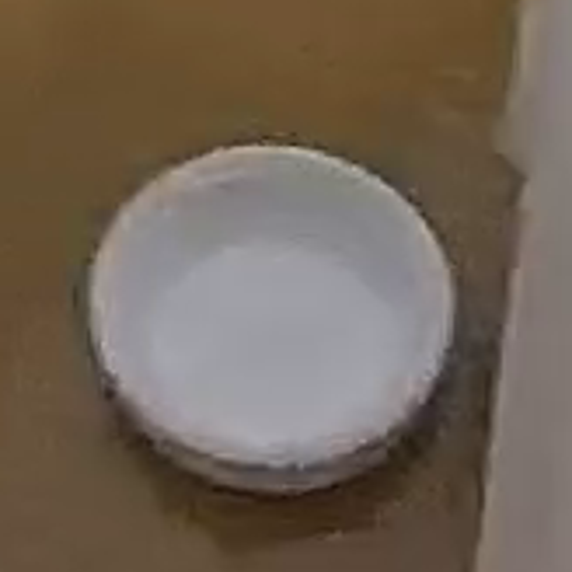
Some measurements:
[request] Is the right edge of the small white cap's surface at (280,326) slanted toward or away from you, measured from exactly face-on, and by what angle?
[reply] toward by 6 degrees
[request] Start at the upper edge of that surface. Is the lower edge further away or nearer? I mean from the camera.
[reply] nearer
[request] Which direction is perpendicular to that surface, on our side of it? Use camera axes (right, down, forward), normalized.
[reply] x=-0.09, y=-0.35, z=-0.93
